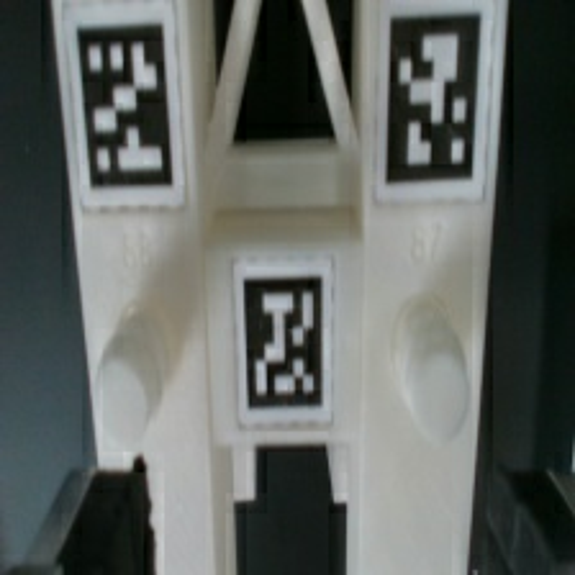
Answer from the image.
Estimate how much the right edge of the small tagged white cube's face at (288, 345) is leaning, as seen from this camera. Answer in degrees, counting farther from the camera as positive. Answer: -2
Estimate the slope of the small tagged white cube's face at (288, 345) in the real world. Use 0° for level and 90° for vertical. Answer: 1 deg
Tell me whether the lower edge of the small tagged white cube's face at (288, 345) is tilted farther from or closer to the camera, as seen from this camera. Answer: farther
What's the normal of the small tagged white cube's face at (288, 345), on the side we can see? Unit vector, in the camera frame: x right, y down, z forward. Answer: x=-0.03, y=0.32, z=-0.95
